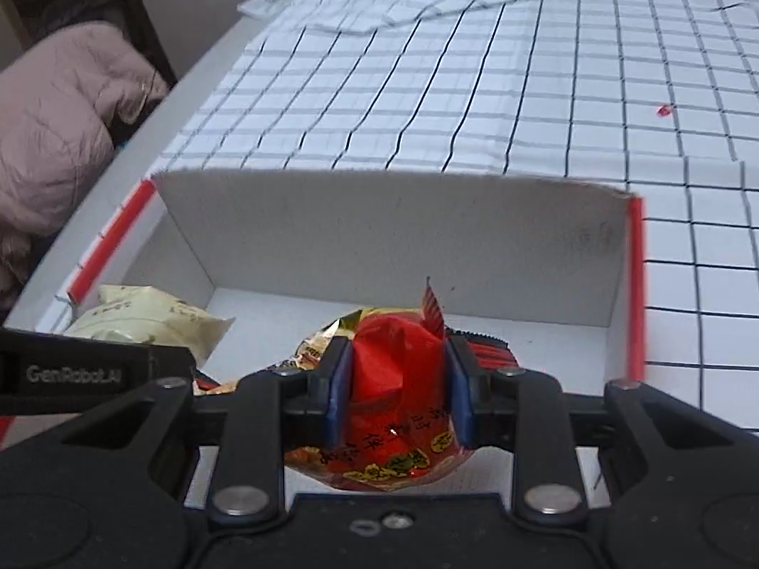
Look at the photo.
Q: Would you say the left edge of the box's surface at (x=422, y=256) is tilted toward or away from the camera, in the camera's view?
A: away
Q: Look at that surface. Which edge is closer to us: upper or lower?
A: upper
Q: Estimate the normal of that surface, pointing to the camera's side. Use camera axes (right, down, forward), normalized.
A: (-0.28, 0.76, -0.59)
